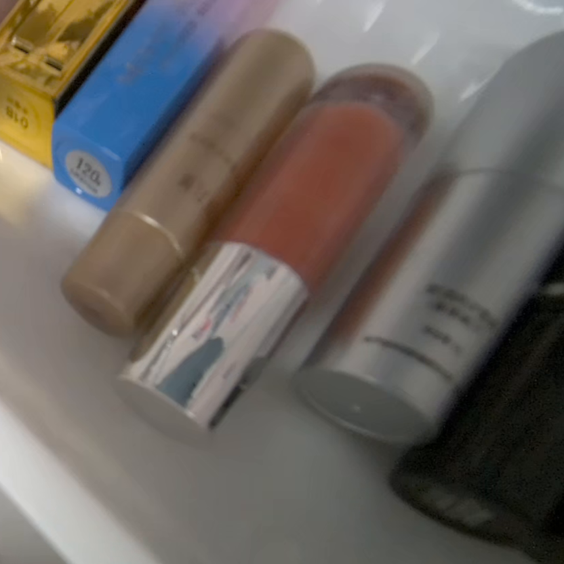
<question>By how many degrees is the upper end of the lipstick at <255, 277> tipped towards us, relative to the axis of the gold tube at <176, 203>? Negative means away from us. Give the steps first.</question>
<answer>Ends: upper <400, 69>; lower <153, 424>
Axis, lower to upper (right, down, forward): (0.44, -0.74, 0.51)
Other ends: upper <294, 38>; lower <90, 323>
Other axis, lower to upper: (0.49, -0.76, 0.44)
Result: -4</answer>
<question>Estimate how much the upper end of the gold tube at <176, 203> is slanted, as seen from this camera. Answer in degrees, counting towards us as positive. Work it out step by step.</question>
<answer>Ends: upper <294, 38>; lower <90, 323>
Axis, lower to upper (right, down, forward): (0.49, -0.76, 0.44)
Result: -29</answer>
